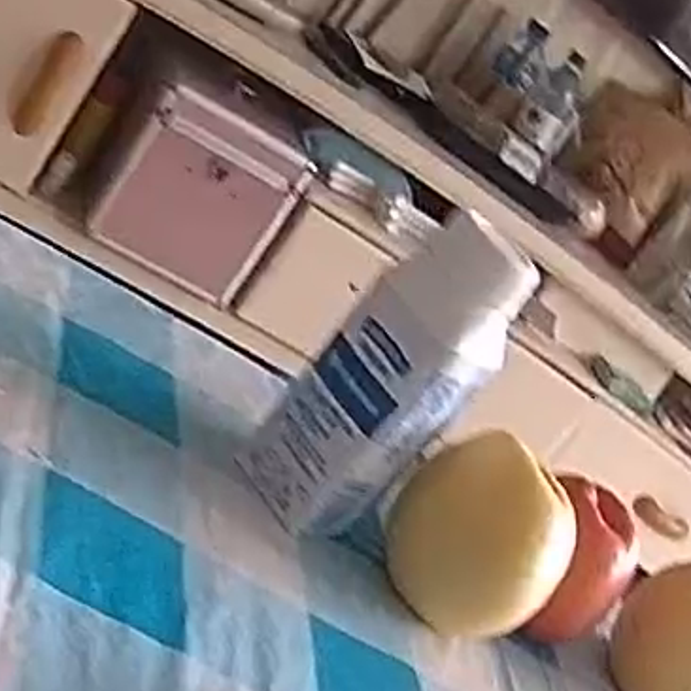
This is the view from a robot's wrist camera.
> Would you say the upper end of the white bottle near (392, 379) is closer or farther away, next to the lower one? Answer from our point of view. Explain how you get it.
Ends: upper (505, 239); lower (272, 516)
Axis, lower to upper (right, down, forward): x=0.64, y=-0.74, z=-0.23
Result: Closer.
